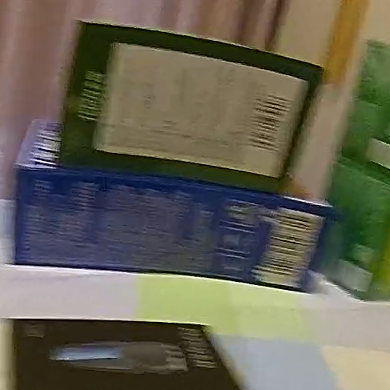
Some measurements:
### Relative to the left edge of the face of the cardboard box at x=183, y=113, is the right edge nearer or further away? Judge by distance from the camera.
further away

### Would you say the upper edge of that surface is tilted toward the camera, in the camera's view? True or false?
true

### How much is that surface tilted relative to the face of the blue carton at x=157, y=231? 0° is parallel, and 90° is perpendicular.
2°

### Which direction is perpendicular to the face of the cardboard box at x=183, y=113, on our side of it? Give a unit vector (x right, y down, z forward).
x=0.17, y=0.32, z=-0.93

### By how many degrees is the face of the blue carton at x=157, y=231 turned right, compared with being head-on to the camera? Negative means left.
8

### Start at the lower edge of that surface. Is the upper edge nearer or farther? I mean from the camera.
nearer

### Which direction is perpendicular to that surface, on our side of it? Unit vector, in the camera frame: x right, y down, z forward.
x=0.18, y=0.28, z=-0.94

